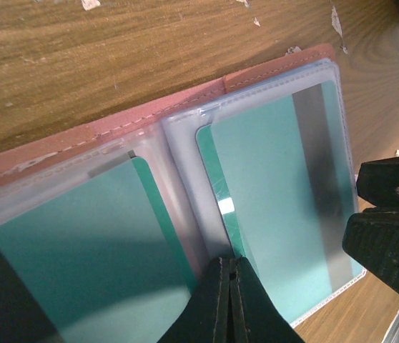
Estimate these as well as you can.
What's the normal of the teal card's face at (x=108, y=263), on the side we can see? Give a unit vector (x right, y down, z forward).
x=0.55, y=0.10, z=-0.83
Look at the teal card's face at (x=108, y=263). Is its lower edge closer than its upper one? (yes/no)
no
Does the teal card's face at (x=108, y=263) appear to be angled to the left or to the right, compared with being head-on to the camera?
to the right
